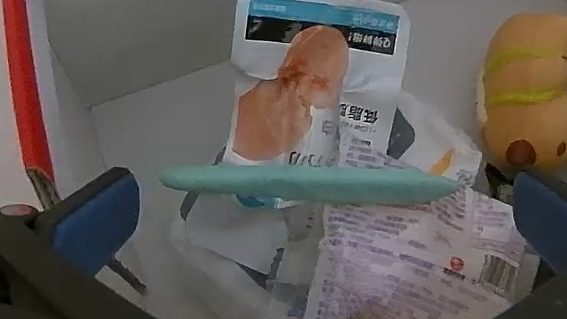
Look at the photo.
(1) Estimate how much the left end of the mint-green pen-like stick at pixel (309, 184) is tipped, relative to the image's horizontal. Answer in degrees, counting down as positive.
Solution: -3
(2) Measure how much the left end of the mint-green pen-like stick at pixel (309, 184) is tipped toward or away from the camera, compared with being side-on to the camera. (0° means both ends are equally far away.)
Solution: 5 degrees away
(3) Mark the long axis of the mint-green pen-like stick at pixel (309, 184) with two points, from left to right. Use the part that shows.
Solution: (159, 174) and (458, 187)
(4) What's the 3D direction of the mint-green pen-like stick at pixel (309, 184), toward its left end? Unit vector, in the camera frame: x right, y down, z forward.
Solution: x=-0.99, y=-0.05, z=0.12
